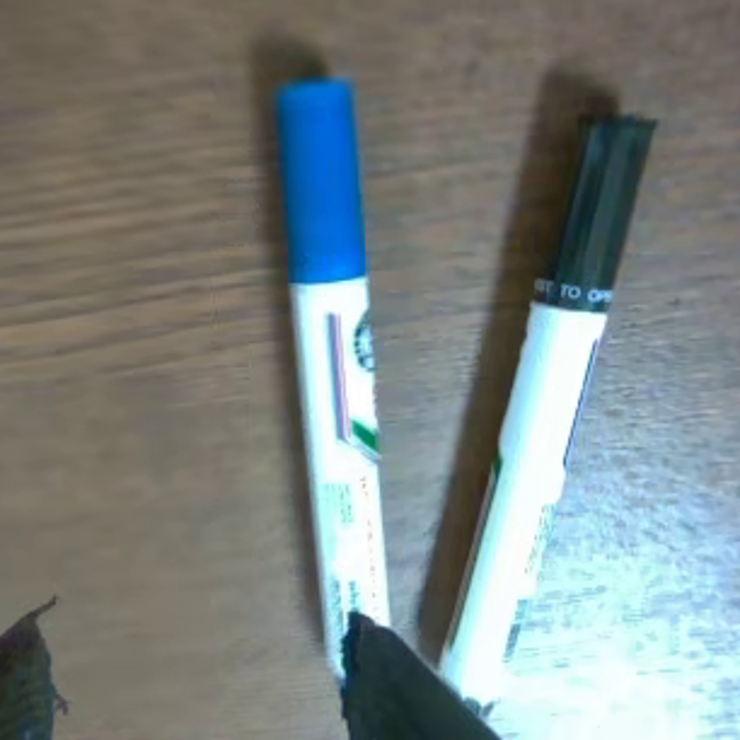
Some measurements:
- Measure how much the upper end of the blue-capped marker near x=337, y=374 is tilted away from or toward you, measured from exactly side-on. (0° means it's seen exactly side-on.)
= 19° toward me
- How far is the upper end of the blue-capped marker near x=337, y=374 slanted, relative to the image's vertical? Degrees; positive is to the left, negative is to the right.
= 5
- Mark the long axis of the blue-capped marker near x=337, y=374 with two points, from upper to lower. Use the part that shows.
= x=312, y=79 and x=360, y=673
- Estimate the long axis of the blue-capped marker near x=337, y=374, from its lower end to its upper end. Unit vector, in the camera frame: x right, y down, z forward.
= x=-0.07, y=-0.96, z=-0.28
